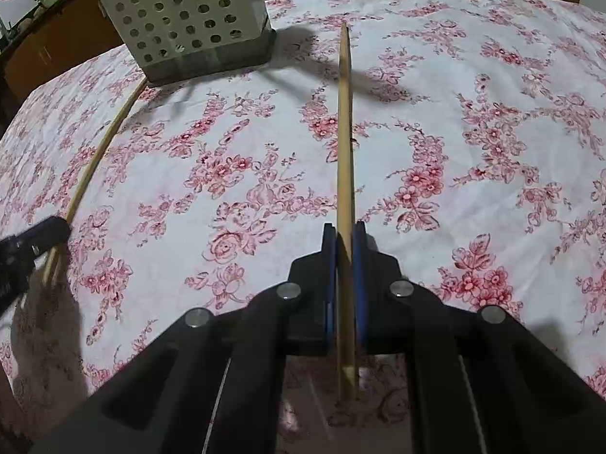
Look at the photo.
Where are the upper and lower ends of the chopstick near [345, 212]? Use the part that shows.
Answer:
[344, 22] and [346, 400]
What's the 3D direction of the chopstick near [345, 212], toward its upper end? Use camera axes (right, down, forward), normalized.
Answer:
x=0.08, y=-0.88, z=0.47
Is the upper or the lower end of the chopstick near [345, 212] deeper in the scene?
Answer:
Upper
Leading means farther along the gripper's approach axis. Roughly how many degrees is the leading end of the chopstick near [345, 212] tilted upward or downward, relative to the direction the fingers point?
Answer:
34° up
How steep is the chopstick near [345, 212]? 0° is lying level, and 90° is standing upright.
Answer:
3°
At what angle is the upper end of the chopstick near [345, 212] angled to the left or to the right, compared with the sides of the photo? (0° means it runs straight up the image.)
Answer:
0°
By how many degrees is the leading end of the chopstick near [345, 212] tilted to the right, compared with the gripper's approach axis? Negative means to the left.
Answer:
0
